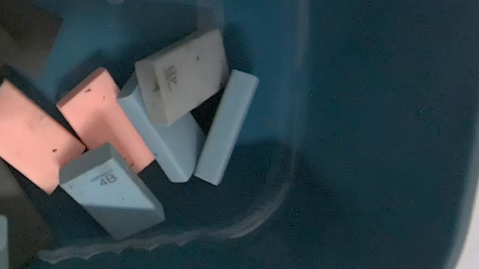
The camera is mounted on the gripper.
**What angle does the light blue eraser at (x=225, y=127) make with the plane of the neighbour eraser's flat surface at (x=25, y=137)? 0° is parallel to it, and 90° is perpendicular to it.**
0°

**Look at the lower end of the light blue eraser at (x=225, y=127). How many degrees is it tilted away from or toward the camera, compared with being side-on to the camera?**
4° away

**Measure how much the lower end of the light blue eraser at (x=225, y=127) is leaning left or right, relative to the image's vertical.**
21° left

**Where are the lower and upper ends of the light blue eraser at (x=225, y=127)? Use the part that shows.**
(x=205, y=181) and (x=246, y=73)

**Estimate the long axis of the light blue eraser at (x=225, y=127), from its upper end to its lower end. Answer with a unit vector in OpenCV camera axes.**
(-0.35, 0.93, 0.06)

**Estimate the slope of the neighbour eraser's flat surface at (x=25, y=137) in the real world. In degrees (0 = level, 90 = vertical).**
1°

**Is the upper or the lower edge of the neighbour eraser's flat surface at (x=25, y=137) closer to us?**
upper

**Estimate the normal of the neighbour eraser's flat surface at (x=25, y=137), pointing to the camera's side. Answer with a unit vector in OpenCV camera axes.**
(0.57, 0.27, -0.78)

